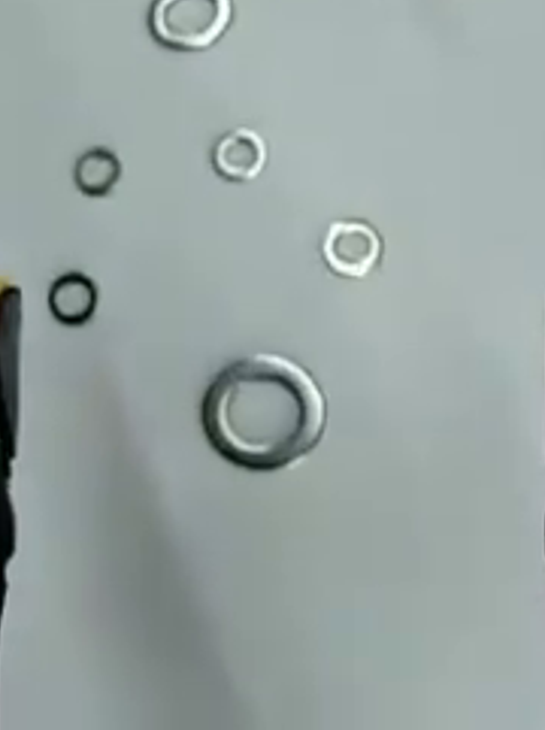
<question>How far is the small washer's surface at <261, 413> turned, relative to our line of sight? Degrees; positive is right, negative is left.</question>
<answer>-6</answer>
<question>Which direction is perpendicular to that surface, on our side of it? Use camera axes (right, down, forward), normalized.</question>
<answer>[-0.10, -0.13, -0.99]</answer>
